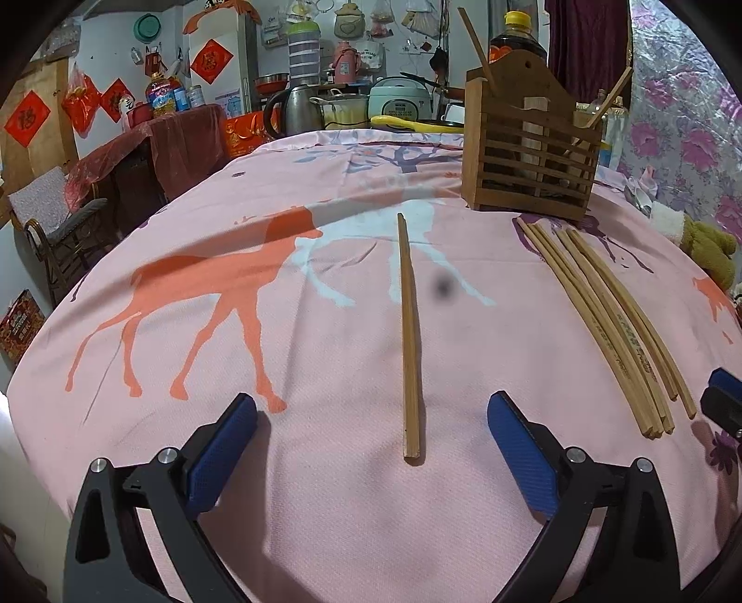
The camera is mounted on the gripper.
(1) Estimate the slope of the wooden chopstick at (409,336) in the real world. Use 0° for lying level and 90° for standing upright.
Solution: 1 degree
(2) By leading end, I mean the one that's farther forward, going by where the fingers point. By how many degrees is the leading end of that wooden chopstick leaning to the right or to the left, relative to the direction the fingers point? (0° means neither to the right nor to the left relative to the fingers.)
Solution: 4 degrees right
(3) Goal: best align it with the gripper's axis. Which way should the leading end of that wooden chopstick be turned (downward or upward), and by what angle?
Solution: turn it 29 degrees down
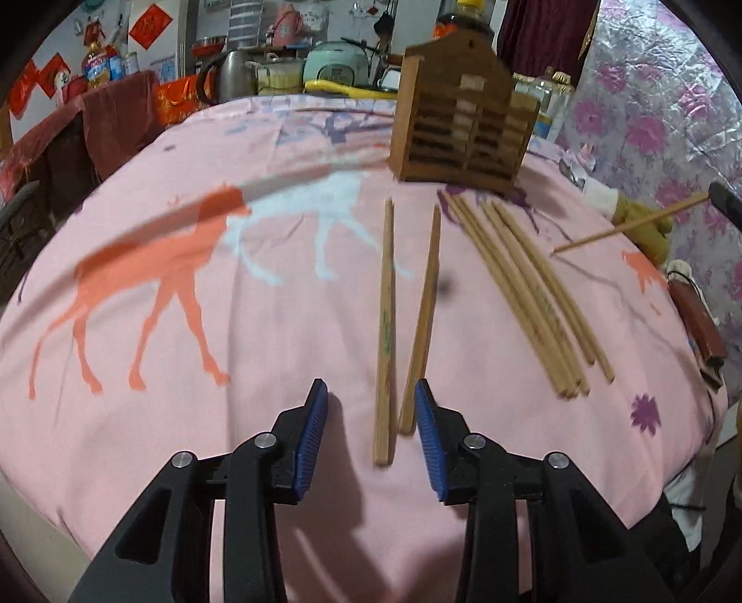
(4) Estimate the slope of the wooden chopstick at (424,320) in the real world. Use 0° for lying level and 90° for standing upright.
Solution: 1 degree
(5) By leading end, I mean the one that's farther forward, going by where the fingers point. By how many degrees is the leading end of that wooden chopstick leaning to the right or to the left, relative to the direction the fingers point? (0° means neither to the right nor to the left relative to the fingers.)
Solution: 17 degrees right
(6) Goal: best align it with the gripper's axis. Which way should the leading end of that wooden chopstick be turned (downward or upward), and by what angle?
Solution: turn it 34 degrees down
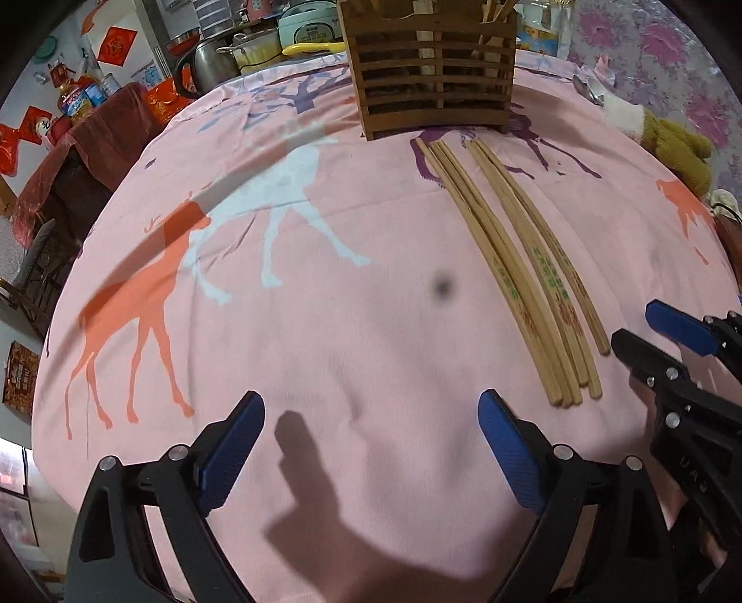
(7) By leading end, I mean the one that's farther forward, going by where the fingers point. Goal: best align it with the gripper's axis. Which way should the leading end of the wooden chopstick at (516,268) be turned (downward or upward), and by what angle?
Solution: turn it 46 degrees down
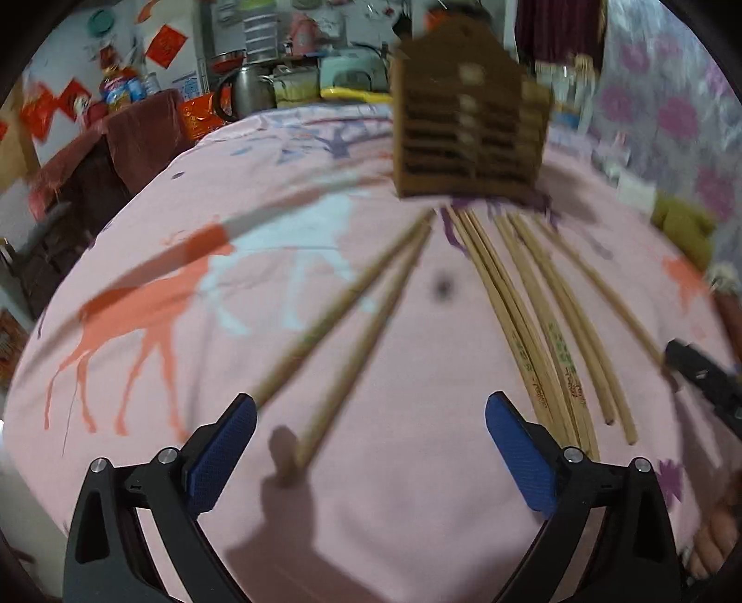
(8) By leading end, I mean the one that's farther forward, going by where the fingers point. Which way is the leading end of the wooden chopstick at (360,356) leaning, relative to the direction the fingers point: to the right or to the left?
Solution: right
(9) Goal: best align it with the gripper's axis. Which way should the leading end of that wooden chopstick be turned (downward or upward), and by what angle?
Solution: turn it 37 degrees down
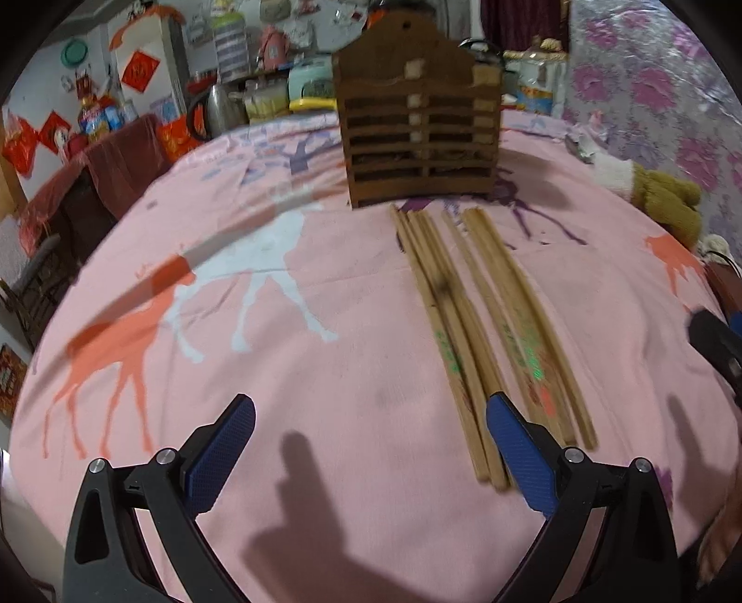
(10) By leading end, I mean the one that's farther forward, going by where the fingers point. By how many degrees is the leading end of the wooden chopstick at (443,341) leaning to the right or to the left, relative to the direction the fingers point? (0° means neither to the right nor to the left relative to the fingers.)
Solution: 10 degrees left
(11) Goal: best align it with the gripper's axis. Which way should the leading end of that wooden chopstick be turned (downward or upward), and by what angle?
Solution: turn it 36 degrees down
